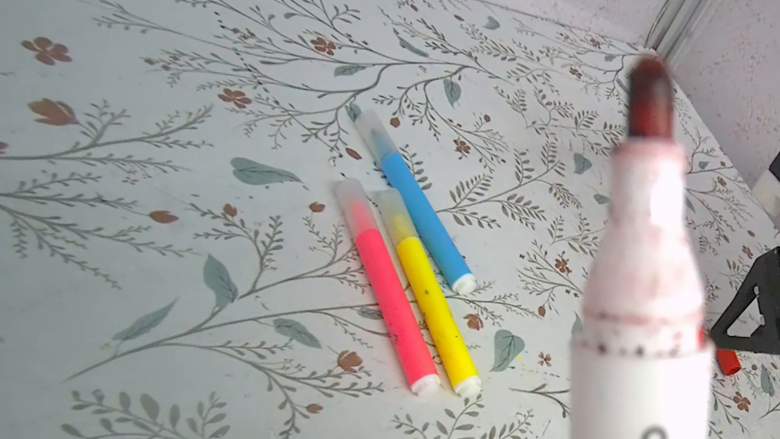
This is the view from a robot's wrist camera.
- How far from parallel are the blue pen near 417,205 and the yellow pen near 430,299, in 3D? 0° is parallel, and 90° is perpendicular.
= 7 deg
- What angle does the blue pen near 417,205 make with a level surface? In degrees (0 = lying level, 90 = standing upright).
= 0 deg
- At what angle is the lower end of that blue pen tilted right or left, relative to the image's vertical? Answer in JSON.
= {"direction": "right", "degrees": 30}
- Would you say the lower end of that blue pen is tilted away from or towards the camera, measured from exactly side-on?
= Towards
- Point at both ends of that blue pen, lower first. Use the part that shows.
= 468,294 and 357,102
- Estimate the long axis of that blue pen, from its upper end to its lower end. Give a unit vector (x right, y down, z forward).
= (0.38, 0.71, -0.59)
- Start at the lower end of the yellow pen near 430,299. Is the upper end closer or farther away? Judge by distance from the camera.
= Farther away
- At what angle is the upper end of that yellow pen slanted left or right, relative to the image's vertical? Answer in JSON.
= {"direction": "left", "degrees": 22}
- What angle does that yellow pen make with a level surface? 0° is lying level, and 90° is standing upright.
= 0 deg
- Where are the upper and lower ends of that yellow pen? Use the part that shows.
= 385,190 and 471,398
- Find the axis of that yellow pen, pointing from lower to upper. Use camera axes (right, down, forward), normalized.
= (-0.26, -0.72, 0.64)
